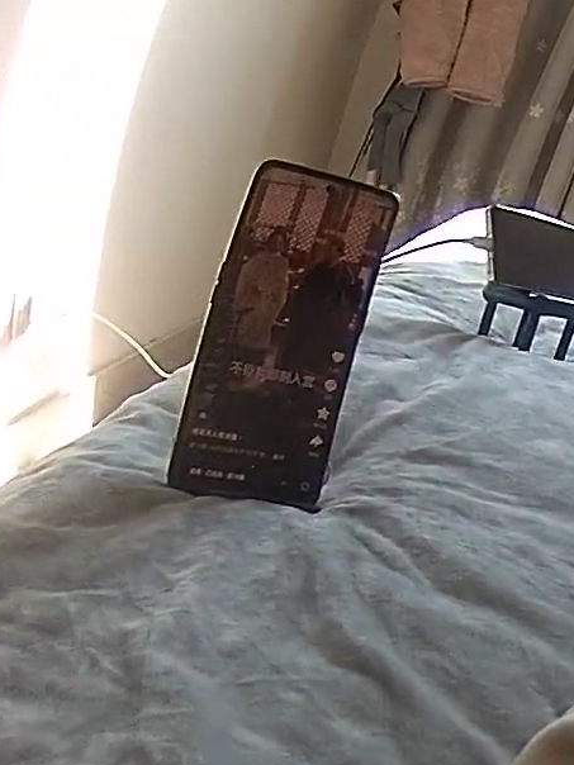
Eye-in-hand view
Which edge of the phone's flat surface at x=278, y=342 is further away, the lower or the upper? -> the upper edge
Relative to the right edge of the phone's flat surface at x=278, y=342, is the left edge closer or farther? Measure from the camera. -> closer
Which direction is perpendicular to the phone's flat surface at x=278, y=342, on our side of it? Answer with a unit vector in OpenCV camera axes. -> x=0.26, y=-0.11, z=-0.96
